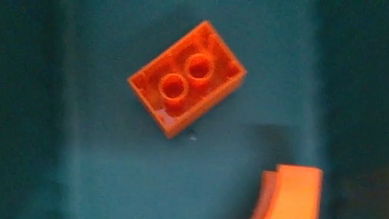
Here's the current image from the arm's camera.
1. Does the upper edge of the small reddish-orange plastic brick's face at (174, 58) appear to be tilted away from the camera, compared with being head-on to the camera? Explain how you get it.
Normal (right, down, forward): (0.10, -0.11, -0.99)
Result: Yes
